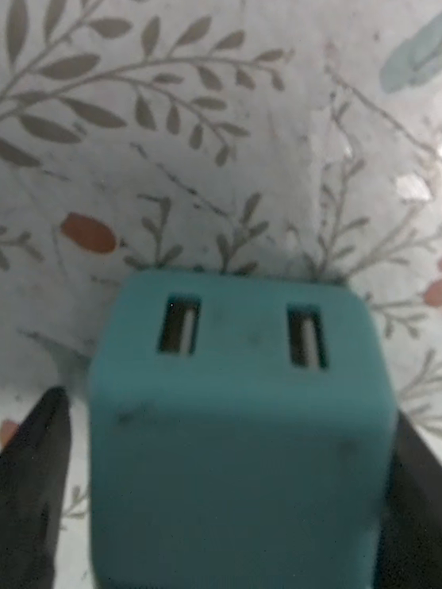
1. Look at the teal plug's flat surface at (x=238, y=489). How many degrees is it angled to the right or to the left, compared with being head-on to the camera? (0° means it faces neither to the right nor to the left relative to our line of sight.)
0 degrees.
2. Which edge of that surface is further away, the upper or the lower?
The lower edge.
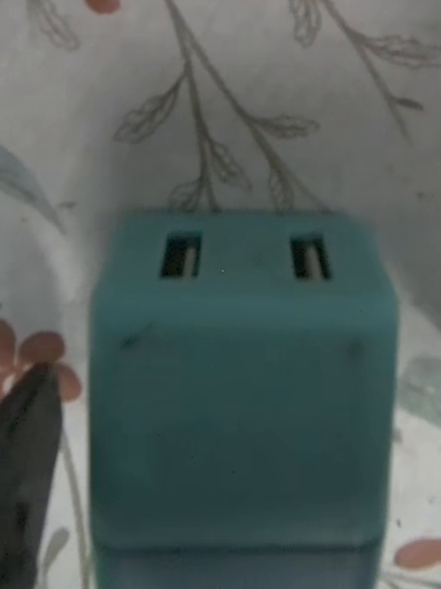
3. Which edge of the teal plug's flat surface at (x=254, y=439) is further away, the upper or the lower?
The lower edge.
